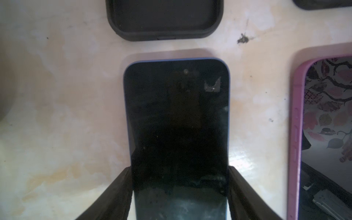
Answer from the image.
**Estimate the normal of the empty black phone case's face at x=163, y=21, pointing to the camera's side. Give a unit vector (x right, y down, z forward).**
x=-0.03, y=0.18, z=-0.98

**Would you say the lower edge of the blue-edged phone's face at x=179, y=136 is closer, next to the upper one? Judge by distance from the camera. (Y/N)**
N

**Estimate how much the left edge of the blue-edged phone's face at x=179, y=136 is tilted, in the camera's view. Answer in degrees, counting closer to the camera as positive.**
-1

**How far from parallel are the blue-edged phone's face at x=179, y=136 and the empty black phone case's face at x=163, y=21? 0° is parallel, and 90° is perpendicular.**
1°

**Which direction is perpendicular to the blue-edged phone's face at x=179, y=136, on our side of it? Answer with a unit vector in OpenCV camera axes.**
x=-0.04, y=0.18, z=-0.98

